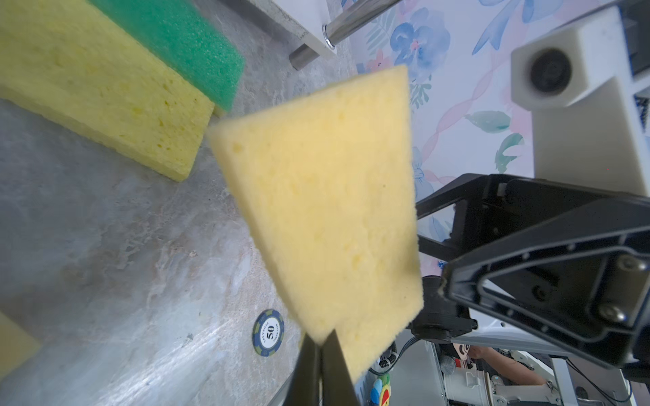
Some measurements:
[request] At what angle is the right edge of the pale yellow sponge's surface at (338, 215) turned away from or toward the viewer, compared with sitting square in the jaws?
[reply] away by 33°
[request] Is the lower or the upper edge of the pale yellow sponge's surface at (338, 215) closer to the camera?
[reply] upper
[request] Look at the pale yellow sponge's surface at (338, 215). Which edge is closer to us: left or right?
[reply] left
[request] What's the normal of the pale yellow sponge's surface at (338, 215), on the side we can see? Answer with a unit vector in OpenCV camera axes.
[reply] x=0.57, y=0.21, z=-0.80
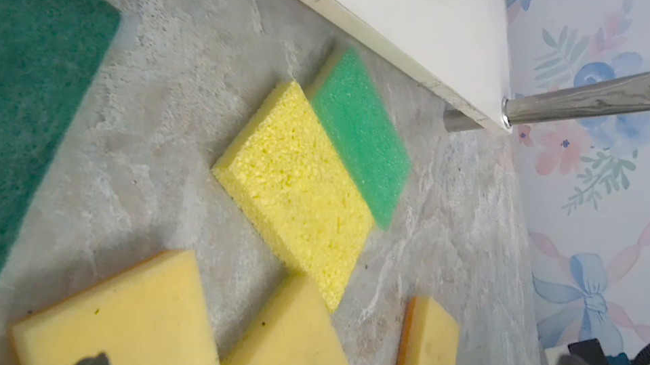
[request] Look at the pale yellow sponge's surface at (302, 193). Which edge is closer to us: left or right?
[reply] left
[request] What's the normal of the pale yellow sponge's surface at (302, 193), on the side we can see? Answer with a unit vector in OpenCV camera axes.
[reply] x=0.78, y=-0.04, z=-0.62
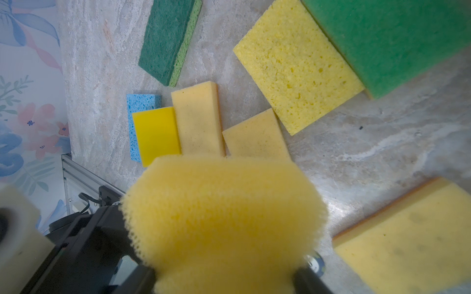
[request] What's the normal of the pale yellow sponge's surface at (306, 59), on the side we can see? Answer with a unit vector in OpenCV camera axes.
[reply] x=-0.39, y=0.19, z=-0.90
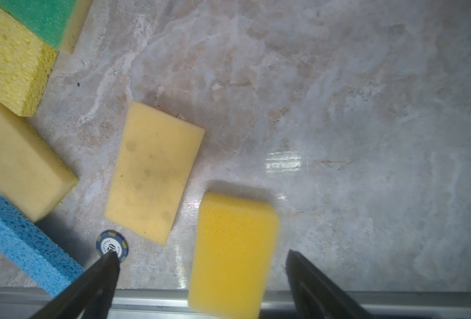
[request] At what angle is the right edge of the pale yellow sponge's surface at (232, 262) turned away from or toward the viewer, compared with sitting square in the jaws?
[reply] toward by 13°
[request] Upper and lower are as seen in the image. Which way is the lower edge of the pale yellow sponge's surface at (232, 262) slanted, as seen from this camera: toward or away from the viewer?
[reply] away
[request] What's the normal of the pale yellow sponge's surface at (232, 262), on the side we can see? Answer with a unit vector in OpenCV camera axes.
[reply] x=-0.03, y=0.18, z=-0.98
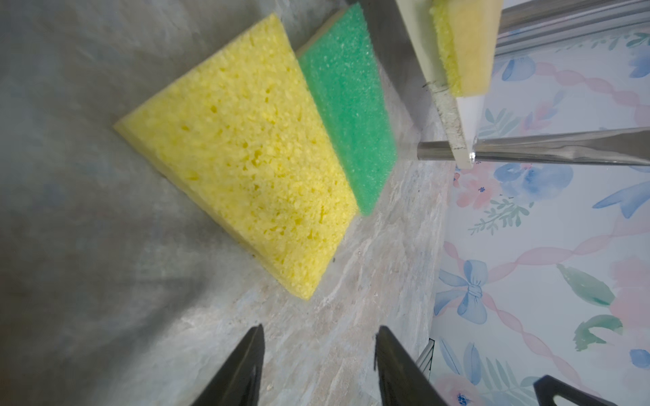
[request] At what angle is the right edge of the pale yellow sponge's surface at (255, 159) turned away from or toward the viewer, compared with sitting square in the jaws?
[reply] away by 49°
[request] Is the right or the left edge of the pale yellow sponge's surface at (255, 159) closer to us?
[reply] left
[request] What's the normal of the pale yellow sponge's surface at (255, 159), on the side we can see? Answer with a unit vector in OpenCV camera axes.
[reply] x=0.78, y=0.12, z=-0.61
